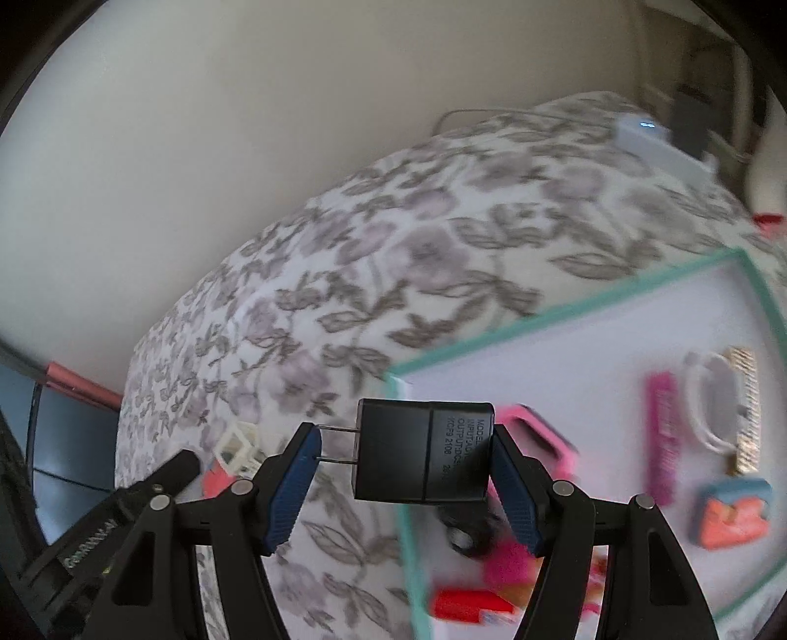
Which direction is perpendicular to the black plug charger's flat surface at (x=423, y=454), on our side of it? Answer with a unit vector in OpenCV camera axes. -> x=0.11, y=-0.29, z=-0.95
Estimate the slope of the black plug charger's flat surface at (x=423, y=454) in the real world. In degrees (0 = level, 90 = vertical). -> 35 deg
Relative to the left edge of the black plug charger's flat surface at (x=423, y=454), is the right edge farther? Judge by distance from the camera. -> yep
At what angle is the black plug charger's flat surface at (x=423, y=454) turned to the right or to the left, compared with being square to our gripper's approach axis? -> right by 8 deg
